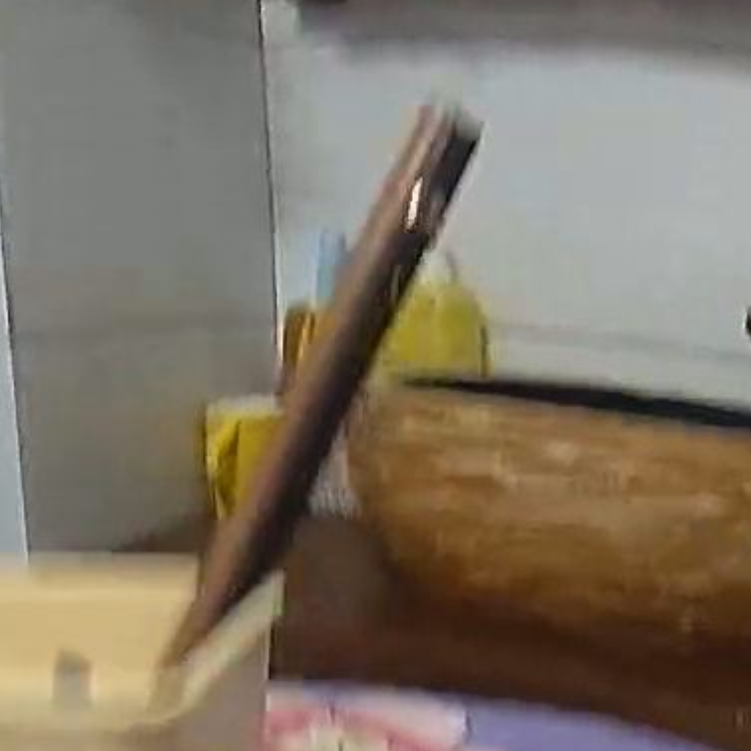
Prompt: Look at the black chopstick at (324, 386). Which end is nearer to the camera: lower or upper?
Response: The lower end.

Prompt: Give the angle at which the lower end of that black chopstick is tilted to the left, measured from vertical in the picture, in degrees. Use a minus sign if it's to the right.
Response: 25

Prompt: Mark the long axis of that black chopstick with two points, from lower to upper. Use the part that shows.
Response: (193, 672) and (458, 110)

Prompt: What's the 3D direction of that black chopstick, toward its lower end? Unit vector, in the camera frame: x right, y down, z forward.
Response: x=-0.39, y=0.86, z=-0.32

